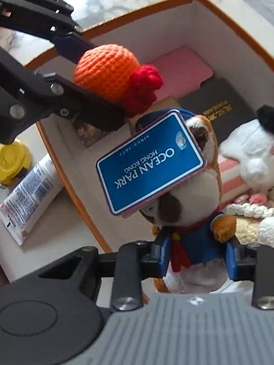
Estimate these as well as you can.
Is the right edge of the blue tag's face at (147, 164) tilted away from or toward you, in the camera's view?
toward me
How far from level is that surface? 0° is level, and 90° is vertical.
23 deg
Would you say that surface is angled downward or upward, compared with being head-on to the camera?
upward
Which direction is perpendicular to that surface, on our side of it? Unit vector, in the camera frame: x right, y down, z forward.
[-0.46, -0.16, -0.88]
